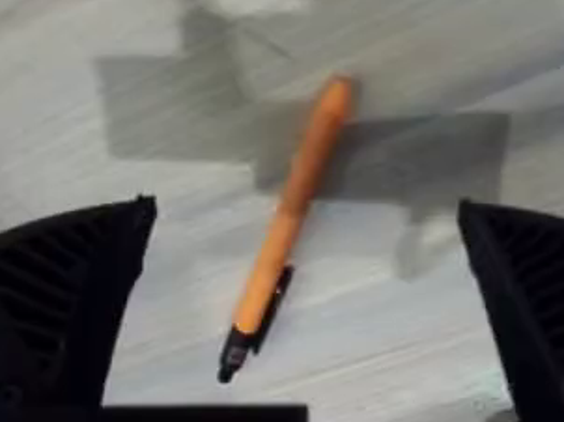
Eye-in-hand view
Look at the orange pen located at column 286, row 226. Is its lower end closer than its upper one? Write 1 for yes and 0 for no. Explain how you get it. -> Ends: lower column 227, row 384; upper column 342, row 76
Axis, upper to lower (right, down, forward): x=-0.29, y=0.80, z=0.53
Result: 0
